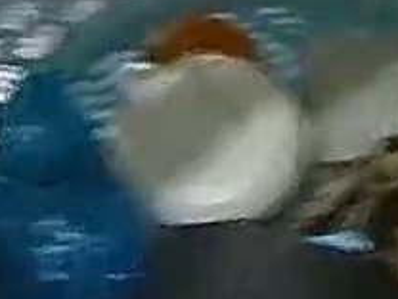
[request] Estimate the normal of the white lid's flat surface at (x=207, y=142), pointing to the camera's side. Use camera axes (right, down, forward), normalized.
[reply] [-0.08, -0.22, -0.97]
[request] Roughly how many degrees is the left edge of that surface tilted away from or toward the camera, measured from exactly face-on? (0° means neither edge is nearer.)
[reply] away from the camera by 4°
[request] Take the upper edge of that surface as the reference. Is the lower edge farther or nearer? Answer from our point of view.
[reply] nearer
